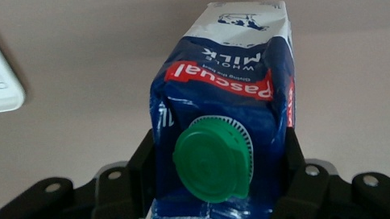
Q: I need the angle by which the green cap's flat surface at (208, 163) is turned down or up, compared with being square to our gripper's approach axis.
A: 5 deg down
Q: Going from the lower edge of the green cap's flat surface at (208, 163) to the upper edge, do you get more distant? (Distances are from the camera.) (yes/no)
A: No
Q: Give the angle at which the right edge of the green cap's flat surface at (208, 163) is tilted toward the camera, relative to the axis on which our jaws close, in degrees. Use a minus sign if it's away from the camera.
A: 14
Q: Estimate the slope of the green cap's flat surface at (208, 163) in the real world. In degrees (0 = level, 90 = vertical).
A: 16 deg
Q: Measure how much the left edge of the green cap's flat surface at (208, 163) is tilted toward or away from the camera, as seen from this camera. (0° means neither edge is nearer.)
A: 23 deg away from the camera
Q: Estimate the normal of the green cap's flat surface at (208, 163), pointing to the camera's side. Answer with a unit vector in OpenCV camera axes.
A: [-0.37, 0.42, -0.83]
